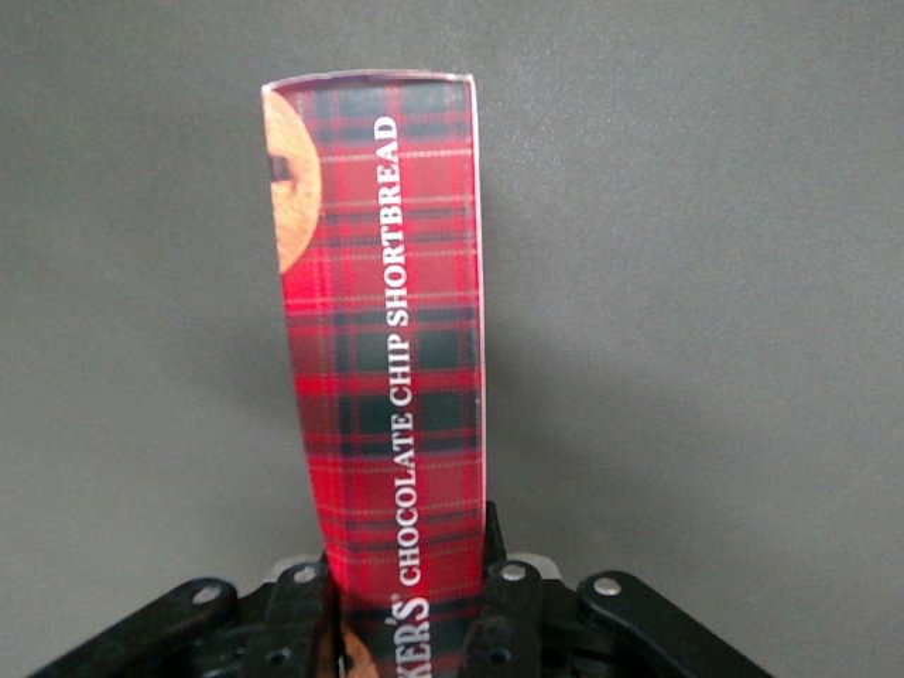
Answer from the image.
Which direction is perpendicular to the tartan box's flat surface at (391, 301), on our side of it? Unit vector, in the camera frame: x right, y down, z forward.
[0.05, 0.22, -0.97]
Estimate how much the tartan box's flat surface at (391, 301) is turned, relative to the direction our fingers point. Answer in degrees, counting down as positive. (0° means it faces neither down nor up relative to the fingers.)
4
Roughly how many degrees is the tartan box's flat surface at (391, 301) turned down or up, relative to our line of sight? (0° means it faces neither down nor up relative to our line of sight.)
9 degrees down
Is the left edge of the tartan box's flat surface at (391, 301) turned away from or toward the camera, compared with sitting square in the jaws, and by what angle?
3 degrees toward the camera
